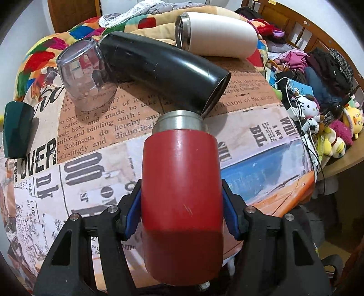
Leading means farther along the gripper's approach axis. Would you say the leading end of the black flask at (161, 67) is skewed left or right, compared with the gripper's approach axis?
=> left
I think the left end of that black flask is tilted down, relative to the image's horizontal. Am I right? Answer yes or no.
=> no
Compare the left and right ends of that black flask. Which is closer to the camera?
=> the right end
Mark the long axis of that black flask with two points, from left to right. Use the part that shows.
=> (100, 42) and (218, 100)
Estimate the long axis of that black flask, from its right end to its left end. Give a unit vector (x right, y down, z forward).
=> (-0.78, -0.60, 0.16)
